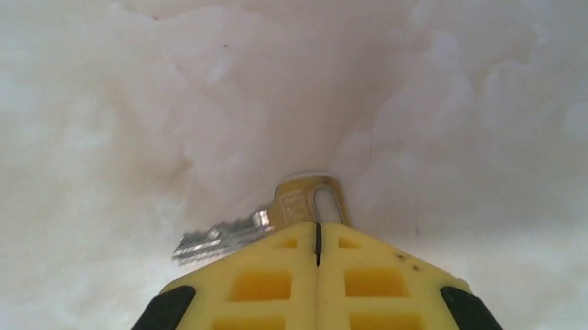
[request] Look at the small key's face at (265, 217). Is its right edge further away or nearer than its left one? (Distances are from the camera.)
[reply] Nearer
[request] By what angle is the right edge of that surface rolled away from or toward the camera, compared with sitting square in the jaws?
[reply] Toward the camera by 3°
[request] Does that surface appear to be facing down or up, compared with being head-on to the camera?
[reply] Down
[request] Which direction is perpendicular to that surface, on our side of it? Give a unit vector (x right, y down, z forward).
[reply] (-0.11, 0.14, -0.98)
